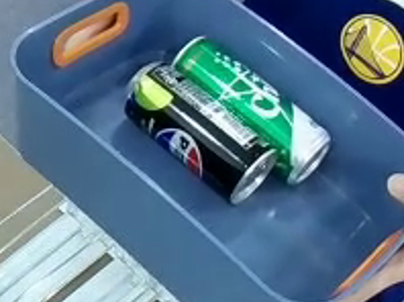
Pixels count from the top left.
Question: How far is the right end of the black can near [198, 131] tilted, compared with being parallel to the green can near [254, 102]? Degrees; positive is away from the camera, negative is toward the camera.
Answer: -5

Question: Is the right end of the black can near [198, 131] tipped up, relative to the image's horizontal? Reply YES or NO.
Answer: NO

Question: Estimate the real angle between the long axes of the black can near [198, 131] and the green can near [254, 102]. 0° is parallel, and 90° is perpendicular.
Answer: 5°.

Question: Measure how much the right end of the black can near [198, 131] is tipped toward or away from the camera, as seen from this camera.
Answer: 19° toward.

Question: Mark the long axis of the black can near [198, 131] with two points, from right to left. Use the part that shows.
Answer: [262, 183] and [133, 80]

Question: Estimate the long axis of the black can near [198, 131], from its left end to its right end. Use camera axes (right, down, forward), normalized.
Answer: [0.74, 0.61, -0.30]

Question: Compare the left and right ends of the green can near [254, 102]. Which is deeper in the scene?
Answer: Left.

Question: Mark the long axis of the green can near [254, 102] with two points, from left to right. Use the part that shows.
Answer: [185, 45] and [322, 161]

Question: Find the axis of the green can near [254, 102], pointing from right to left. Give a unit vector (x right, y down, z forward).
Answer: [-0.73, -0.64, 0.22]

